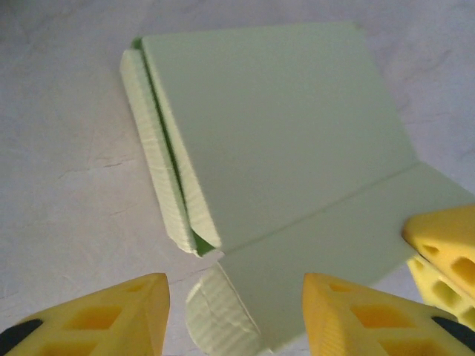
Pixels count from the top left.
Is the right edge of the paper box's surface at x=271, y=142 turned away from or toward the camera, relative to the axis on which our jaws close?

Away

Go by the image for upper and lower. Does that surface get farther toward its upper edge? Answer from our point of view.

Yes

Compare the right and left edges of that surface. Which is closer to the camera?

Left

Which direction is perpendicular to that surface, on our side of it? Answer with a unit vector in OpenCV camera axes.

x=0.40, y=-0.27, z=-0.88

